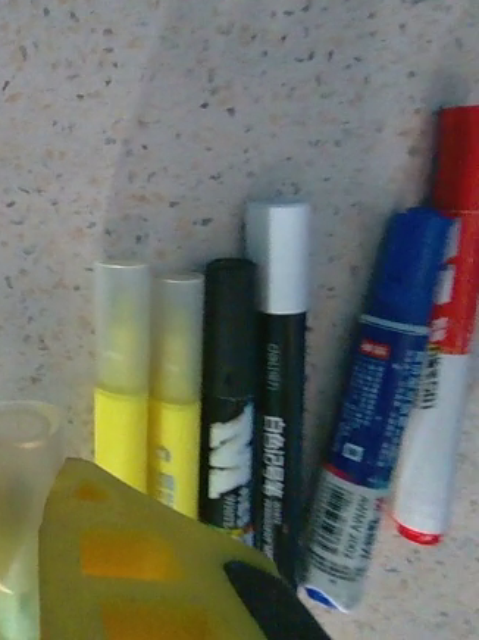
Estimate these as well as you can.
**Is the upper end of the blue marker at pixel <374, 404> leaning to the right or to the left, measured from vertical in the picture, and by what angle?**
14 deg to the right

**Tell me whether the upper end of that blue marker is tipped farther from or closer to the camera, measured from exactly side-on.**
closer to the camera

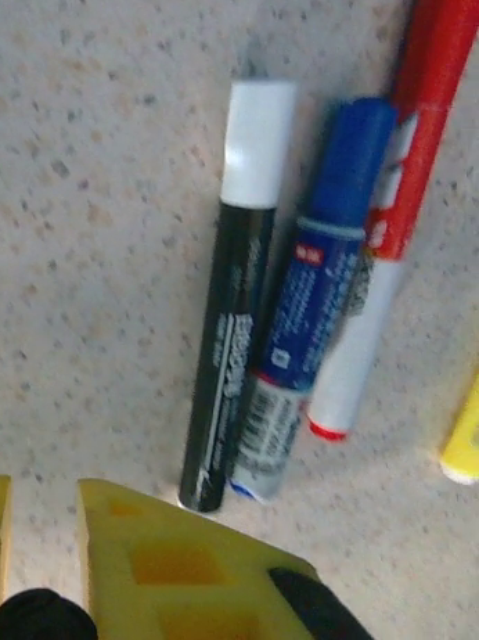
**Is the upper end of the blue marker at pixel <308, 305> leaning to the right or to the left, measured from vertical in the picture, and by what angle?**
17 deg to the right

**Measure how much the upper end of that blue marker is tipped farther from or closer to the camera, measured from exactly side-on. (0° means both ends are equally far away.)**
14 deg closer to the camera

